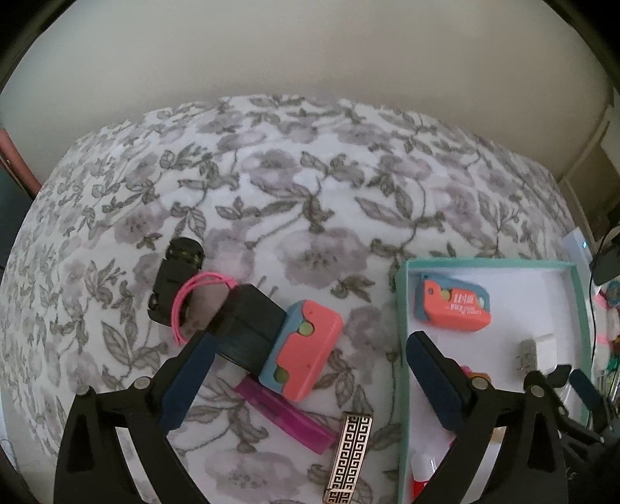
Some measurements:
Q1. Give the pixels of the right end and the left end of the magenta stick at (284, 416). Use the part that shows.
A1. (332, 446) and (240, 382)

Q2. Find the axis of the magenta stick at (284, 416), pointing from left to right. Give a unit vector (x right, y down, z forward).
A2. x=0.81, y=0.53, z=-0.27

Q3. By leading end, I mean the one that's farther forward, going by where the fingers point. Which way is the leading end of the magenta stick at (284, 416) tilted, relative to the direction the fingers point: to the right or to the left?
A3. Left

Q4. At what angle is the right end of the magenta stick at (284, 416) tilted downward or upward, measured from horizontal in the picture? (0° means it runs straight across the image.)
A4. Down by 35°

